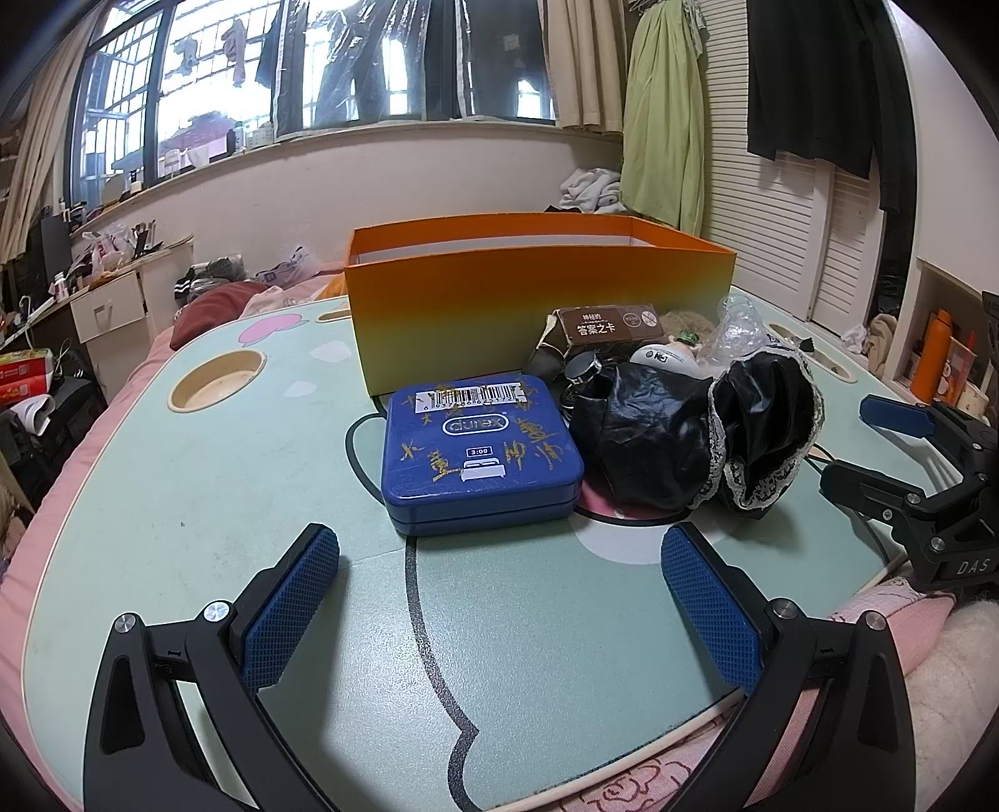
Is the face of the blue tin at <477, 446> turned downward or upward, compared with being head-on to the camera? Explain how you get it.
Normal (right, down, forward): [0.01, -0.76, -0.65]
Result: Up
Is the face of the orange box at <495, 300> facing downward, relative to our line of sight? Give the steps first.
Normal (right, down, forward): [0.34, 0.59, -0.73]
Result: Yep
